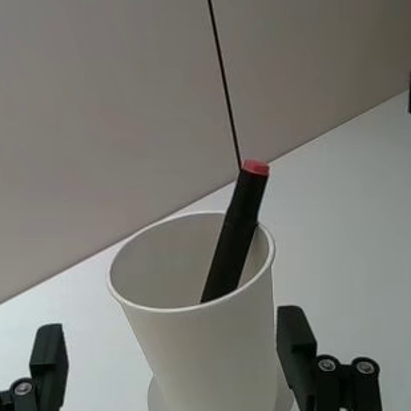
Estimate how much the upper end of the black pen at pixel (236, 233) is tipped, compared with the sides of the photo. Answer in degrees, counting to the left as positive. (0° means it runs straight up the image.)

-17

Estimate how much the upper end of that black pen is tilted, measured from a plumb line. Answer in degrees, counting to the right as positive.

26

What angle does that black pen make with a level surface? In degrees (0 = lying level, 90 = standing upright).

61 degrees.

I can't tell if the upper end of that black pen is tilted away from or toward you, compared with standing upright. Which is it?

Away.

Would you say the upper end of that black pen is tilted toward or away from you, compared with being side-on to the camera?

Toward.

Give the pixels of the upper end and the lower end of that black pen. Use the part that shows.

(258, 160) and (214, 306)

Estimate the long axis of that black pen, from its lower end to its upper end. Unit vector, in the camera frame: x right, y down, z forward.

x=0.27, y=-0.93, z=-0.24

